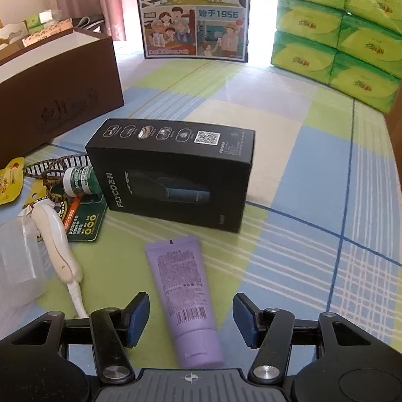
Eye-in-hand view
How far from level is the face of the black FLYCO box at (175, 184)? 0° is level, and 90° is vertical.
85 degrees.

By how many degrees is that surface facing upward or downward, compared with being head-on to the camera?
43 degrees down.

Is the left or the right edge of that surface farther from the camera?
Left.

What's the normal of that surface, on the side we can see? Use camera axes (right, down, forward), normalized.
(-0.22, 0.70, -0.68)

